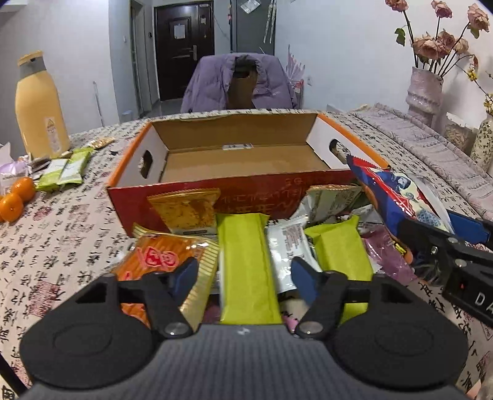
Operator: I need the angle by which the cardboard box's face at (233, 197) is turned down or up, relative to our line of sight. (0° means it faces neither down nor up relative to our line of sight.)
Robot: Down by 39 degrees
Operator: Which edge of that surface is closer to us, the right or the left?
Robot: Left
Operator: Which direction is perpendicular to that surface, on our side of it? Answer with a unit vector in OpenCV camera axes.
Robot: [0.16, 0.64, -0.75]
